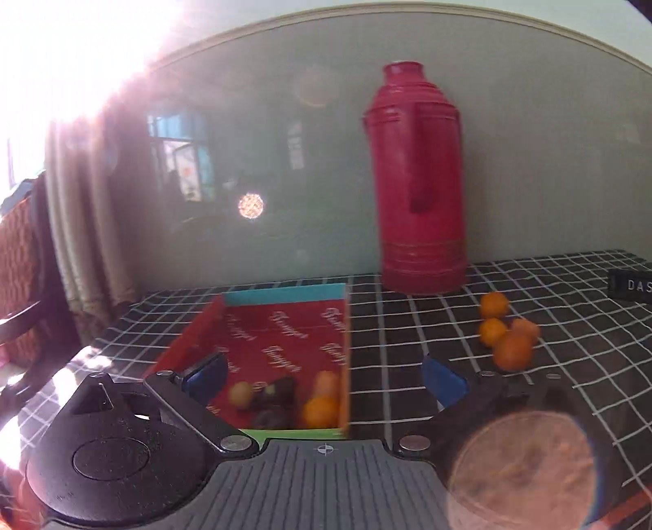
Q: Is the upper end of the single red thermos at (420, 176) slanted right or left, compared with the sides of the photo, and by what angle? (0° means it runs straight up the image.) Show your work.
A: Ends: upper (404, 61); lower (426, 294)
Result: left by 5°
